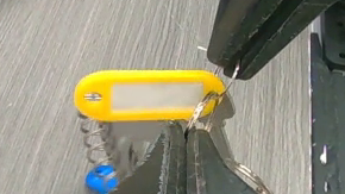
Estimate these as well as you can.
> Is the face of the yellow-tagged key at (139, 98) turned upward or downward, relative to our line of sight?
Downward.
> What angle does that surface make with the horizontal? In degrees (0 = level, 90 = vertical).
81 degrees.
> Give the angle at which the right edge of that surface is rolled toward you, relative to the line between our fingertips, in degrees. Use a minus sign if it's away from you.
-5
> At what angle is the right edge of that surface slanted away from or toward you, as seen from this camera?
1 degree away from me.
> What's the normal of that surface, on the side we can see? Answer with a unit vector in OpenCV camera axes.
(0.06, 0.70, -0.71)
